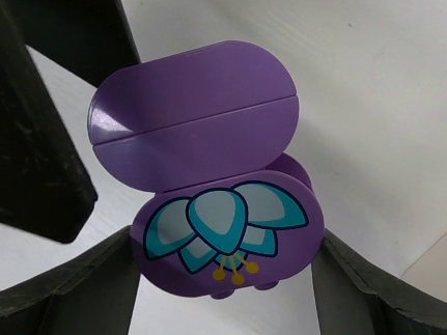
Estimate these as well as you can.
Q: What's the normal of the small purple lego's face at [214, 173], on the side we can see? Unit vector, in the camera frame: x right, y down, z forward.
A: [-0.09, 0.27, -0.96]
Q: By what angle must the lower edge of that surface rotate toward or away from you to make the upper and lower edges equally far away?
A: Turn it 17 degrees toward me.
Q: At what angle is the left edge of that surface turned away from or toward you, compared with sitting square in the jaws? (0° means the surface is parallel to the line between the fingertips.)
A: 2 degrees away.
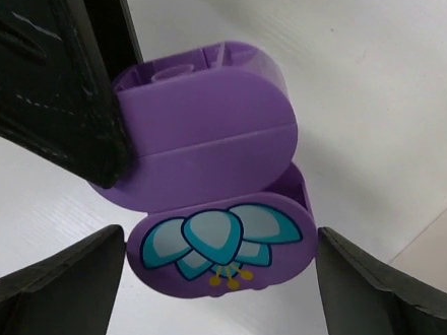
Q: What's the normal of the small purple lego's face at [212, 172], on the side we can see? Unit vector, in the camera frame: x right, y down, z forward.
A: [0.03, 0.54, -0.84]
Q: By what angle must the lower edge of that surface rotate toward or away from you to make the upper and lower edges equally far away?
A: Turn it 33 degrees toward me.
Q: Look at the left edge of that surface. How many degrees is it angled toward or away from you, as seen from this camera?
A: 1 degree toward.
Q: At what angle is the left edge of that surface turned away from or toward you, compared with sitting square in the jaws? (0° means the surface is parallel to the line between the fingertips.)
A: 4 degrees toward.
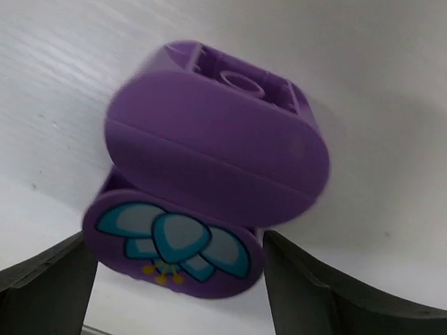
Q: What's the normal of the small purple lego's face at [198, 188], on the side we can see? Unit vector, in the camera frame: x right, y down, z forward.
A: [-0.04, 0.51, -0.86]
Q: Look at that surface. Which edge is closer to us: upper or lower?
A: Upper.
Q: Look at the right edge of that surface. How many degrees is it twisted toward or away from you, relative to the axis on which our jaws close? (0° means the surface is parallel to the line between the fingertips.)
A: 6 degrees toward.
